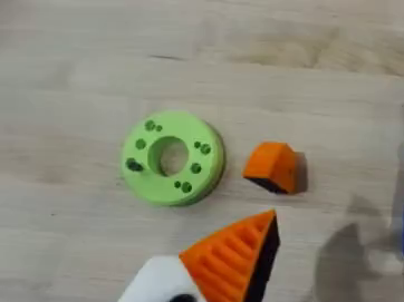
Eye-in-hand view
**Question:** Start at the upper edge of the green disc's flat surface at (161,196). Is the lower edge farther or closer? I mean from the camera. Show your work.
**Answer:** Normal (right, down, forward): (-0.38, -0.24, -0.89)
Result: Closer

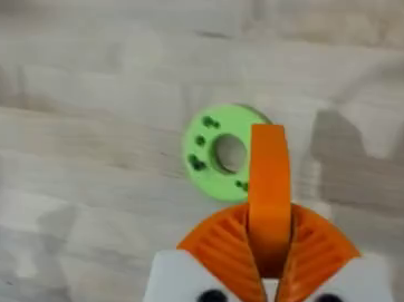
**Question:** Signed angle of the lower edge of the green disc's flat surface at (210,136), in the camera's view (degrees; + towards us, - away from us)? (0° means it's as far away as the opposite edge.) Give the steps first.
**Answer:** Normal (right, down, forward): (-0.38, 0.09, -0.92)
Result: -3

